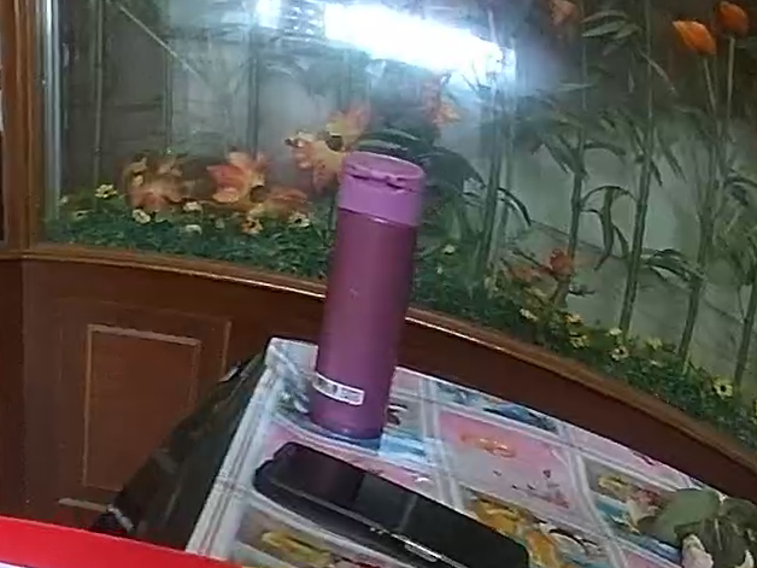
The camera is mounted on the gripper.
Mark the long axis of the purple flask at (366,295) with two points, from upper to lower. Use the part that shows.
(381,154) and (343,436)
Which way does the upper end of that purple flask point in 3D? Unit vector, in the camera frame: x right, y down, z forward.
x=0.19, y=-0.97, z=-0.11
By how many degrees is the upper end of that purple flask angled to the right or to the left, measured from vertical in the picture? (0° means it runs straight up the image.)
Right by 8 degrees.
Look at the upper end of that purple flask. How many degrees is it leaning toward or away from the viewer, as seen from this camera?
Toward by 8 degrees.
